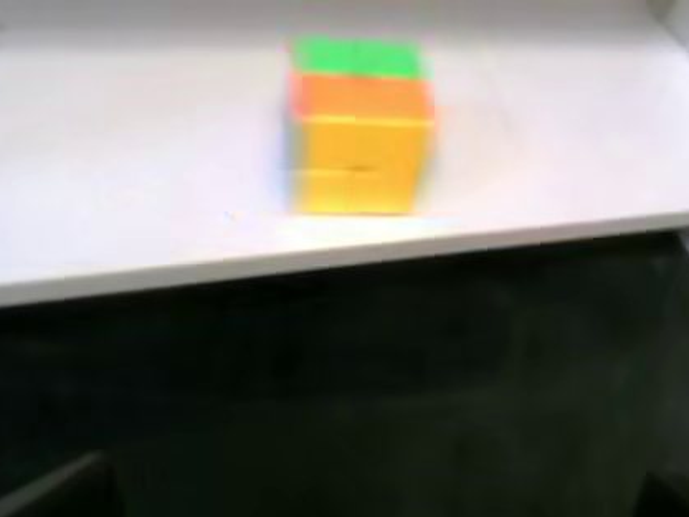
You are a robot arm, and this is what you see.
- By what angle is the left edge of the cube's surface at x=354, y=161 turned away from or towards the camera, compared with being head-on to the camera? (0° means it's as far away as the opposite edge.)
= 6° towards.
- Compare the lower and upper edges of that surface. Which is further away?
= Lower.
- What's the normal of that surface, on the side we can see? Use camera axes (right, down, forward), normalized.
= x=0.07, y=0.78, z=-0.62
